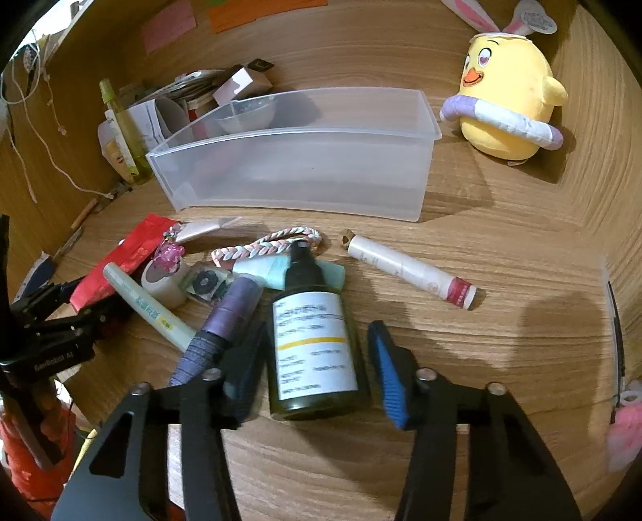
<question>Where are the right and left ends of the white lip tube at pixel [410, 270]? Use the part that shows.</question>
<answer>[477, 303] and [341, 238]</answer>
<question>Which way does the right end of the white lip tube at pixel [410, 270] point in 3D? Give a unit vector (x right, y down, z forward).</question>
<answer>[0.77, 0.39, -0.51]</answer>
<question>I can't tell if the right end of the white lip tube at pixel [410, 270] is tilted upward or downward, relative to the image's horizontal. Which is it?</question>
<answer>Down.</answer>
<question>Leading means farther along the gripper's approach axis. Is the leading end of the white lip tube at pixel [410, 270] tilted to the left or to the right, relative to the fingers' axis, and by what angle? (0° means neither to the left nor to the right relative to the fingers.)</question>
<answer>52 degrees left.</answer>
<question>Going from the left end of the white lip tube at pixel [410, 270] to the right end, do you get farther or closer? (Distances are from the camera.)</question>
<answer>Closer.</answer>
